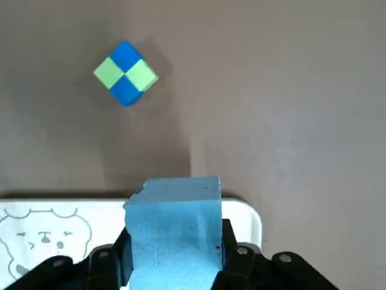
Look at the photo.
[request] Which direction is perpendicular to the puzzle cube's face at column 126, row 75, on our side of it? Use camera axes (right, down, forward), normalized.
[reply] x=0.00, y=0.22, z=-0.97
